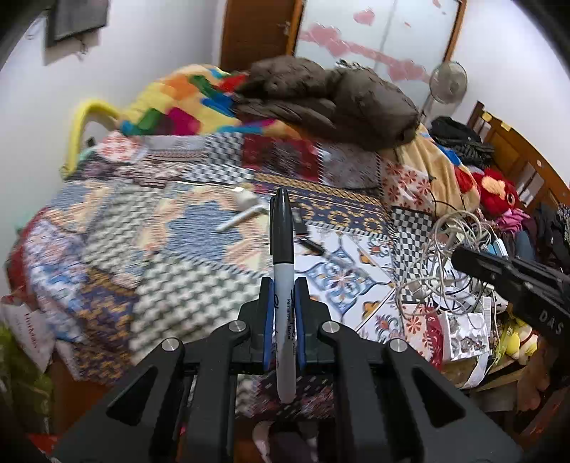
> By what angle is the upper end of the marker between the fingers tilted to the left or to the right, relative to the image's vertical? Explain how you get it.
Ends: upper x=280, y=187; lower x=287, y=403
Result: to the left by 2°
